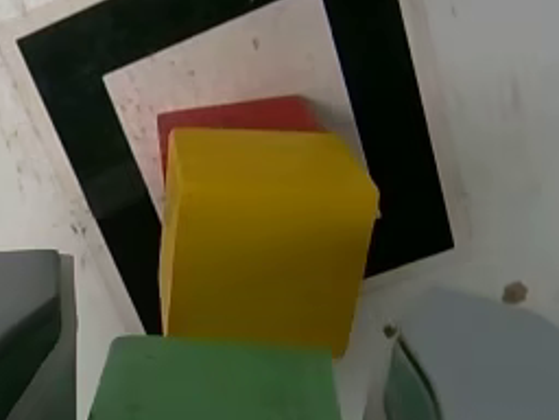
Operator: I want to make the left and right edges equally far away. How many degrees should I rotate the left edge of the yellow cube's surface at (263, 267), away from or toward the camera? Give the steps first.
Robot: Normal (right, down, forward): x=0.14, y=0.35, z=-0.93
Result: turn it 7 degrees away from the camera
